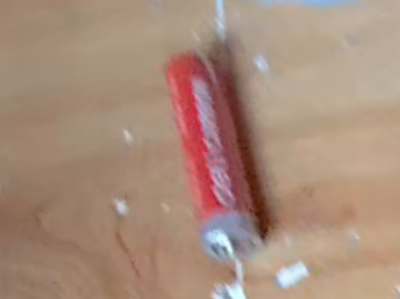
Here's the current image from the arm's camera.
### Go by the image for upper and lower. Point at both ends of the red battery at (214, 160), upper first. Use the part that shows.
(187, 53) and (238, 259)

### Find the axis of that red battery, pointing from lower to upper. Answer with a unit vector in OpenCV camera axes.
x=-0.15, y=-0.86, z=0.49

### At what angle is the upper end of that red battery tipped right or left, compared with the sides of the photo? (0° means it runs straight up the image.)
14 degrees left

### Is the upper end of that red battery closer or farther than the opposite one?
Farther

